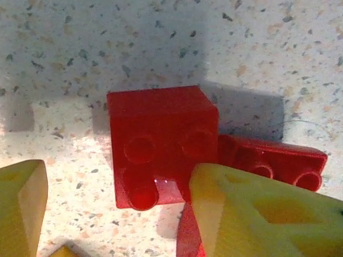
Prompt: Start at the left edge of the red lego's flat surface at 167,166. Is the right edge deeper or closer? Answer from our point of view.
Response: deeper

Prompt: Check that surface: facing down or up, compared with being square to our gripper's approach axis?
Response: up

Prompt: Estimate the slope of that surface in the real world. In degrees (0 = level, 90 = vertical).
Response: 5 deg

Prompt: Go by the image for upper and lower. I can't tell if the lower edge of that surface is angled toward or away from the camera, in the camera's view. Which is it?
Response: away

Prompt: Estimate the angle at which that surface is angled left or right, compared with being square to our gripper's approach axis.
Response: right by 4 deg

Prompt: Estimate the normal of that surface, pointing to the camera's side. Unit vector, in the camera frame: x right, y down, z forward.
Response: (0.20, 0.39, -0.90)

